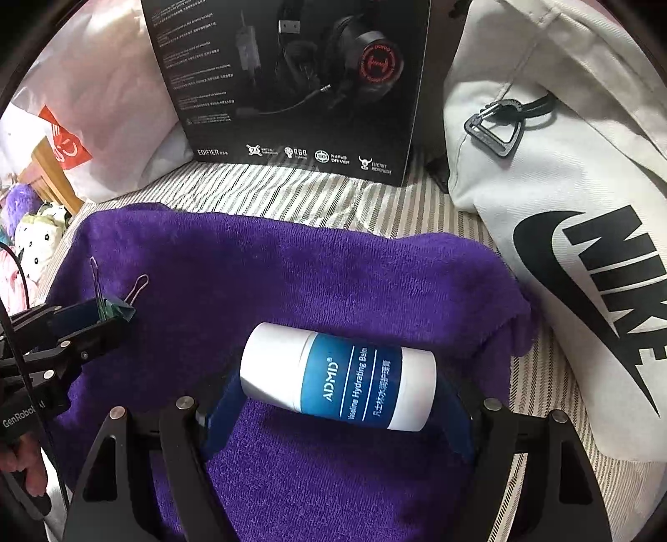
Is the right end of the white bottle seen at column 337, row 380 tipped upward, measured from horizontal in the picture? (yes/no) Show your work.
Ends: right column 434, row 394; left column 242, row 356
Result: no
